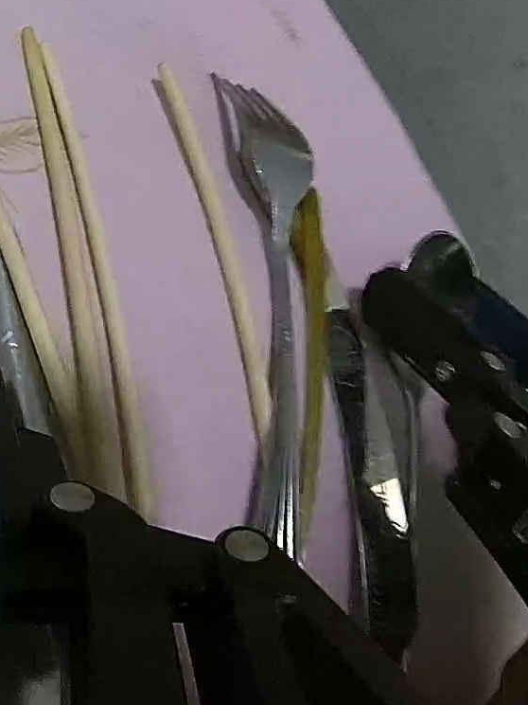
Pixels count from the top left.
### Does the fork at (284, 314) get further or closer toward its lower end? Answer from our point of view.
closer

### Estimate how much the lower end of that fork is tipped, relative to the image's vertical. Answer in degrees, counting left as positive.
-1

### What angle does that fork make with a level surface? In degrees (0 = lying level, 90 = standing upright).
4°

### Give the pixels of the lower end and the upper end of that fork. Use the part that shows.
(268, 562) and (257, 67)

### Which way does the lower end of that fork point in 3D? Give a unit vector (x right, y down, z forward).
[0.01, 0.96, -0.27]

